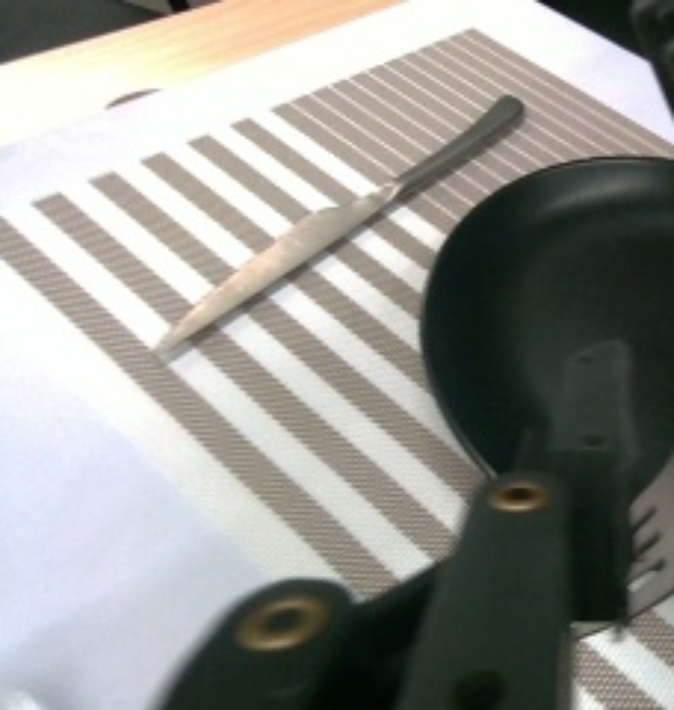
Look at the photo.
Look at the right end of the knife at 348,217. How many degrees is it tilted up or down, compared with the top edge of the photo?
31° up

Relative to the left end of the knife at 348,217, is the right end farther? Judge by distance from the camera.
yes

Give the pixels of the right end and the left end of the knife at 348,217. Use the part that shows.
526,110 and 146,341

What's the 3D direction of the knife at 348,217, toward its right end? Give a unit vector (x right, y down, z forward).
(0.74, -0.60, 0.29)

